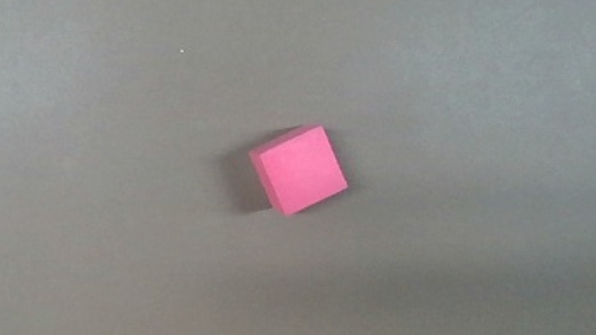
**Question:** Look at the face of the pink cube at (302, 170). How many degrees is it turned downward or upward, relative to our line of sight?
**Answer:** 4° down

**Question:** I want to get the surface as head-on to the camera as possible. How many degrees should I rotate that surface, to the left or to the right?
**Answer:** Turn it 13° left

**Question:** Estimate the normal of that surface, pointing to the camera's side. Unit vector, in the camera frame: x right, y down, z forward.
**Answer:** (0.21, 0.07, -0.98)

